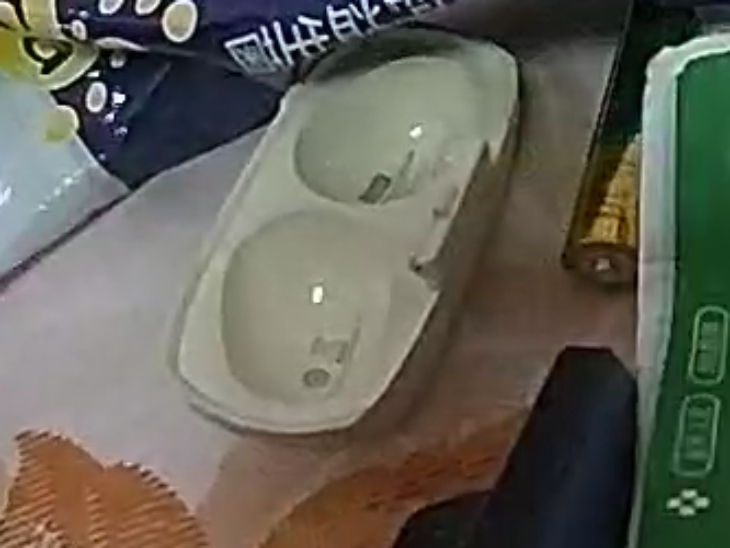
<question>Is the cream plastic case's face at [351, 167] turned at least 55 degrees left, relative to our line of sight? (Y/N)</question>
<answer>N</answer>
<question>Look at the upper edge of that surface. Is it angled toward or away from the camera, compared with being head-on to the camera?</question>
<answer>Away from the camera</answer>
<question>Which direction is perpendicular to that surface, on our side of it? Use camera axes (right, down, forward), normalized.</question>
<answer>[-0.46, -0.39, -0.79]</answer>
